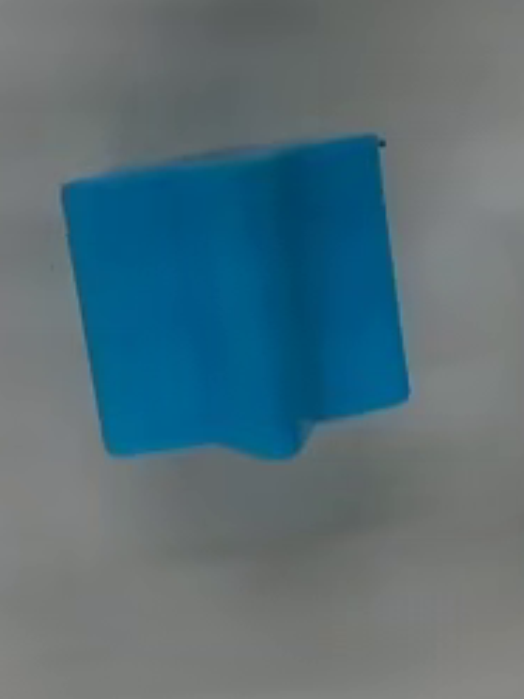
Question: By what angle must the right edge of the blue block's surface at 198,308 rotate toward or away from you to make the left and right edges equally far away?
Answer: turn it toward me by 2°

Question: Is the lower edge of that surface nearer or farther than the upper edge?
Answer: farther

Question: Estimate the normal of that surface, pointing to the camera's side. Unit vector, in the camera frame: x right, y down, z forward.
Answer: x=0.10, y=0.21, z=-0.97

